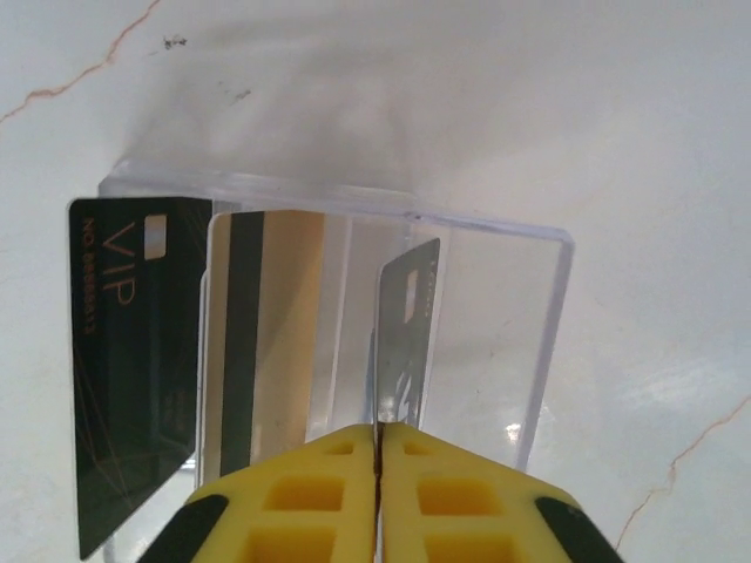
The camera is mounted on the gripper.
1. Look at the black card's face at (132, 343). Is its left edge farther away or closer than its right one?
closer
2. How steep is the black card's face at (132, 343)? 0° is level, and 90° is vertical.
74°
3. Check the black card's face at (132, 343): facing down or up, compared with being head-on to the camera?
down
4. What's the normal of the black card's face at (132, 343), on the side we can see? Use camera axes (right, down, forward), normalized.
[0.98, 0.11, -0.19]
